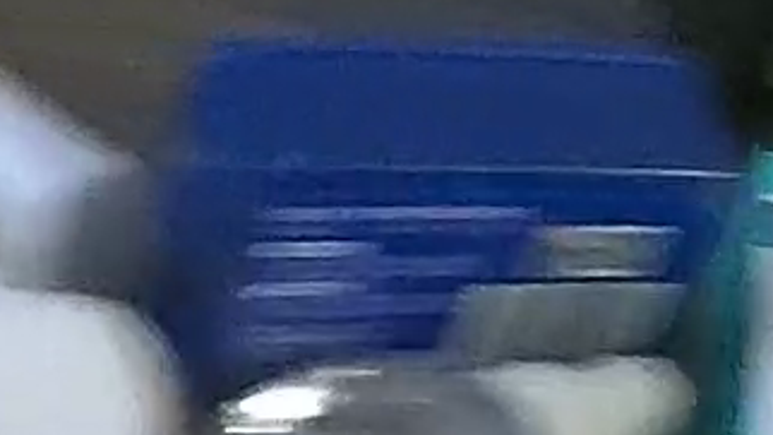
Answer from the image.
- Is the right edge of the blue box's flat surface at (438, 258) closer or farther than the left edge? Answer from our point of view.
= farther
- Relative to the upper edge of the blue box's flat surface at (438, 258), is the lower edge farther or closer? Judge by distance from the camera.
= farther
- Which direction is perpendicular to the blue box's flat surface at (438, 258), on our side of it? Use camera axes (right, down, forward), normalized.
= [0.28, 0.66, -0.70]
